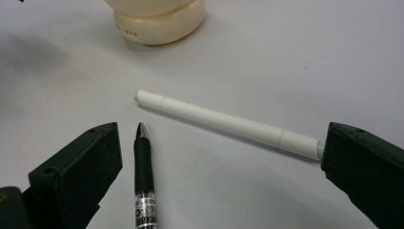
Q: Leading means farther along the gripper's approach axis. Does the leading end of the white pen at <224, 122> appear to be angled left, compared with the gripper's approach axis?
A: yes
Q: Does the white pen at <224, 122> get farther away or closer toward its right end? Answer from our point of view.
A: closer
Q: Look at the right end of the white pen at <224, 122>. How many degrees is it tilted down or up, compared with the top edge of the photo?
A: down by 17°
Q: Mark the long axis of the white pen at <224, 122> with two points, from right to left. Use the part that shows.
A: <323, 152> and <134, 95>
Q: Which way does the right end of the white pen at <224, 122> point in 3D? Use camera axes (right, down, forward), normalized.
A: x=0.91, y=0.27, z=-0.33
